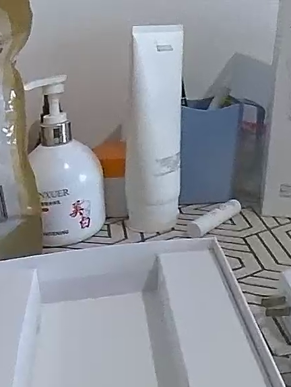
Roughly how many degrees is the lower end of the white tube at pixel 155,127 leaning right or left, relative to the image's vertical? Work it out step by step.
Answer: Ends: lower 153,232; upper 161,25
Result: 2° left
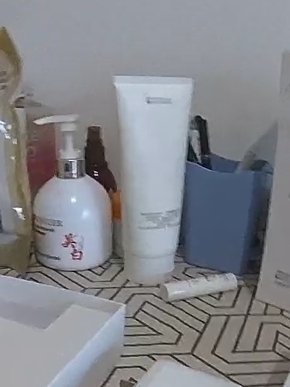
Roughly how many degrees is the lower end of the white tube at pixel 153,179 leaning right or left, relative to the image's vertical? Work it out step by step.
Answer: Ends: lower 149,283; upper 155,76
Result: 2° left
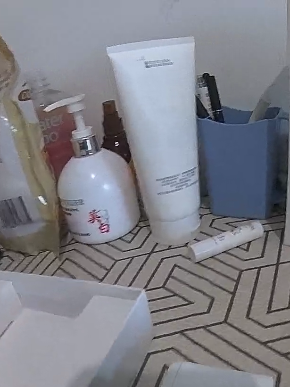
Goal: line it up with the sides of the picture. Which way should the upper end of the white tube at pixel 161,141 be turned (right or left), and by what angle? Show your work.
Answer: Ends: upper 151,40; lower 174,245
Result: Turn it 7° right
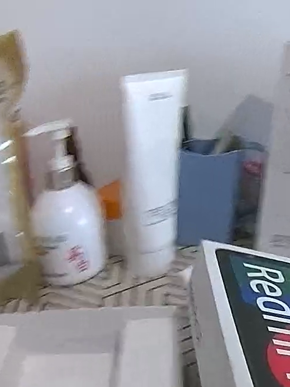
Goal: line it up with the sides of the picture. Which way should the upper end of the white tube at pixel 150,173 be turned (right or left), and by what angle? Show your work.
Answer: Ends: upper 158,70; lower 151,277
Result: Turn it 2° left
